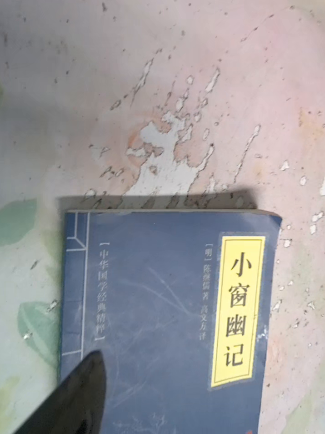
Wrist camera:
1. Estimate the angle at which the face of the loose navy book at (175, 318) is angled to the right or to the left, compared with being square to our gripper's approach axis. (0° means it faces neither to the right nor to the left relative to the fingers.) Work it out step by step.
Normal (right, down, forward): [0.29, 0.19, -0.94]
Fingers: [0.14, -0.53, 0.84]
Result: 28° to the right.
